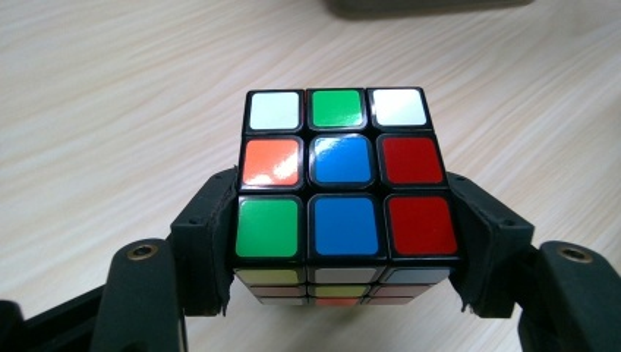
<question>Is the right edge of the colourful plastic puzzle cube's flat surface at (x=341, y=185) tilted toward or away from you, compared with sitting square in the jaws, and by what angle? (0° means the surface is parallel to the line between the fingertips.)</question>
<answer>1 deg toward me</answer>
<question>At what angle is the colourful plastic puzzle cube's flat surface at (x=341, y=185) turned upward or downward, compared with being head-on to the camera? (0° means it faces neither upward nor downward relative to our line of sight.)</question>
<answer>27 deg upward</answer>
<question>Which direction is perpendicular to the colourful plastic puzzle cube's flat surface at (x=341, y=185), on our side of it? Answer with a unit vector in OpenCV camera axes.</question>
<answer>x=-0.02, y=-0.48, z=-0.87</answer>
